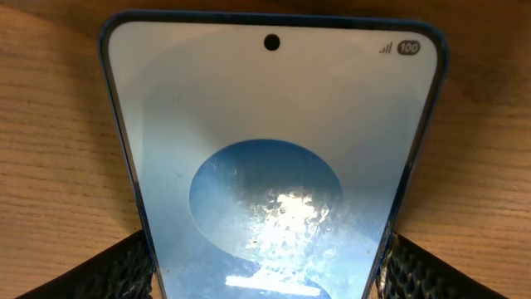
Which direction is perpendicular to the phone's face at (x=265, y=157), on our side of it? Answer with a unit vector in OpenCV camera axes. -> [-0.04, 0.44, -0.90]
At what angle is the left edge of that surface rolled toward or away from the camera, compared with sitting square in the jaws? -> Away by 2°
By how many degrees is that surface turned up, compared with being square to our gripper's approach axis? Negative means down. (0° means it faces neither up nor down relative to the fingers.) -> 0
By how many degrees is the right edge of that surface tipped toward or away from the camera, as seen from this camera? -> Toward by 3°
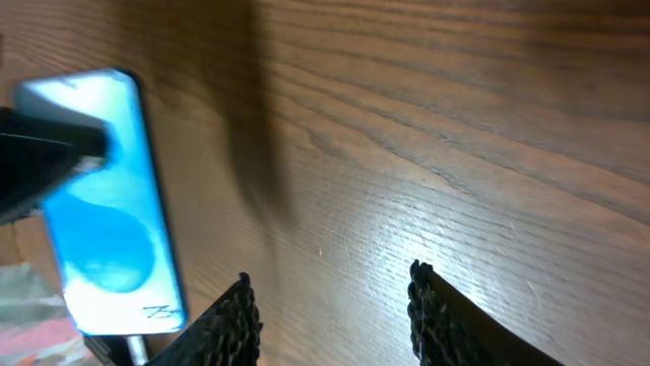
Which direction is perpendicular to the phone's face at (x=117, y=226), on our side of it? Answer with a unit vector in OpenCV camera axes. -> [-0.10, 0.22, -0.97]
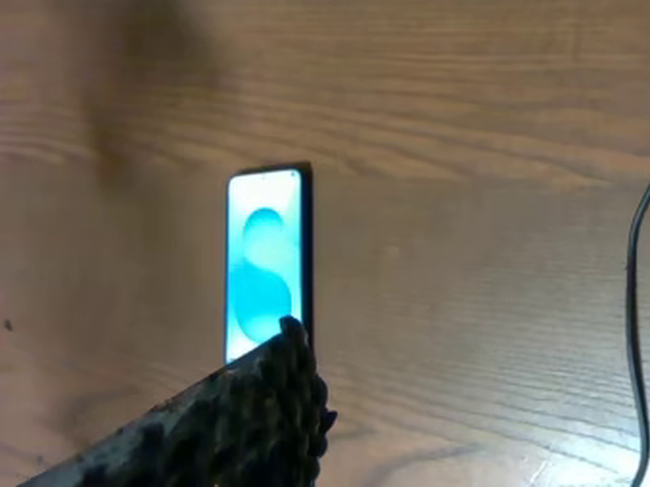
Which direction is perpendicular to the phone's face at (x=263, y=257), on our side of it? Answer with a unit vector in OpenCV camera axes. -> [-0.66, 0.01, -0.75]
